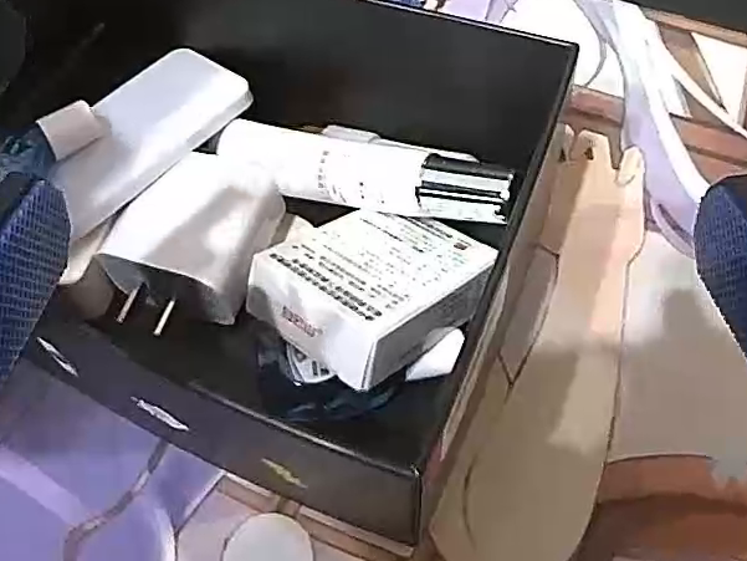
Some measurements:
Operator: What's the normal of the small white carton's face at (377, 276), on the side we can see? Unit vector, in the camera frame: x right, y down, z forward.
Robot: x=0.16, y=-0.78, z=-0.60
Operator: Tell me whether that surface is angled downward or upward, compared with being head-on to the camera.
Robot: Up.
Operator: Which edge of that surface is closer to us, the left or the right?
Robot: Left.
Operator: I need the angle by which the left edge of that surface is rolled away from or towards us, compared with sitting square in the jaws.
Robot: 9° towards.
